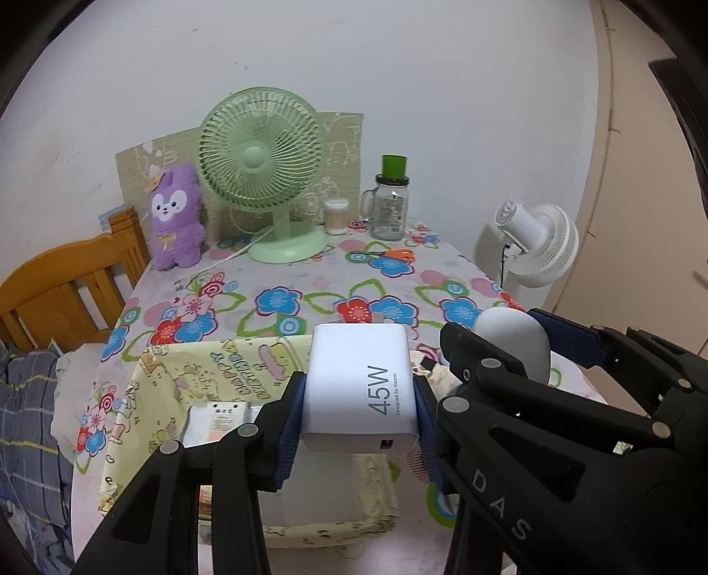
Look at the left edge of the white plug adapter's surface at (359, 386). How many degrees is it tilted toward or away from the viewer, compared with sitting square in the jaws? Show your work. Normal (right, down, forward): [-0.03, -0.77, -0.64]
Line between the fingertips: [1.00, 0.01, 0.00]
Result: 2 deg away.
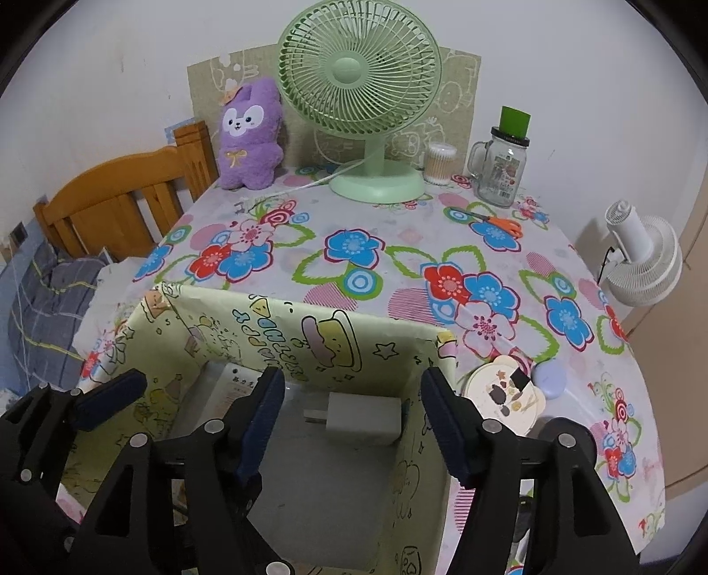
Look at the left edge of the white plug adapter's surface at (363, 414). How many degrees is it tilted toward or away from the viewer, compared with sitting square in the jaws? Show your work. Normal (right, down, forward): [0.05, -0.60, -0.80]
Line between the fingertips: [1.00, 0.00, 0.01]
Result: 2 deg toward.
